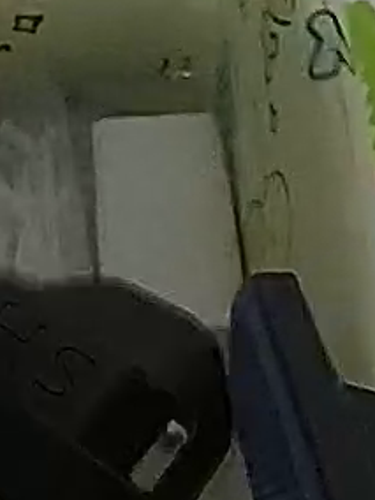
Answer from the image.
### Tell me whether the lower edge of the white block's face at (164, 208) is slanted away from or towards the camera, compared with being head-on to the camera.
towards

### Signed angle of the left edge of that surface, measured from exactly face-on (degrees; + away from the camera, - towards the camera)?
-1

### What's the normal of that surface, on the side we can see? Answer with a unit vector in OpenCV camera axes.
[0.03, -0.41, -0.91]

